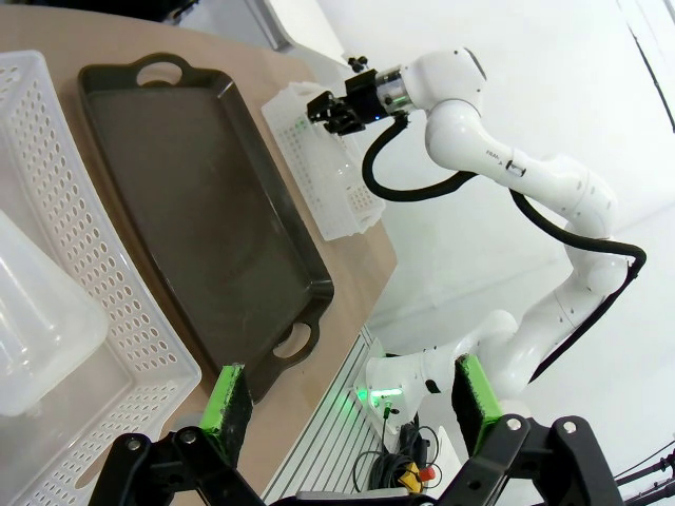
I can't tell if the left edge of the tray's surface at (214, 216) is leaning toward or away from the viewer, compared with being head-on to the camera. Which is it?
toward
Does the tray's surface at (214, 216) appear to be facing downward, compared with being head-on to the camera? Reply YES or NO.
NO
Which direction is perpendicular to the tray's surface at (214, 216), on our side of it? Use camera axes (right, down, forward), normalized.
x=0.85, y=-0.32, z=-0.42
